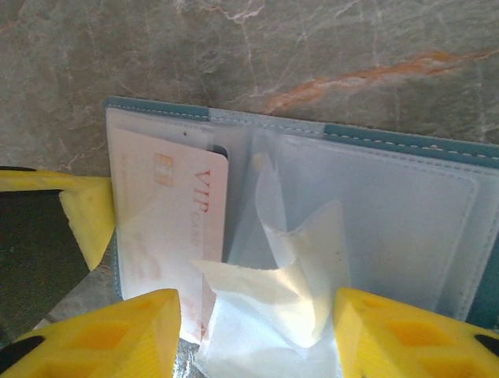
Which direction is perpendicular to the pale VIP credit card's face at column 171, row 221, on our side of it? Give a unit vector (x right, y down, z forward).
x=-0.51, y=0.21, z=-0.84
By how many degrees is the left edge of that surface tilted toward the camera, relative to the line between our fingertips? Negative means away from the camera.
-29
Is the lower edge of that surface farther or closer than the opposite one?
farther
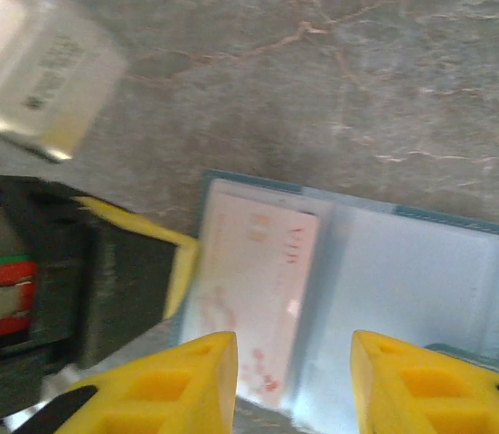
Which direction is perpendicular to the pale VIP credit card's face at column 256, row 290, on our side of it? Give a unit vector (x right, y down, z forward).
x=-0.54, y=-0.01, z=-0.84
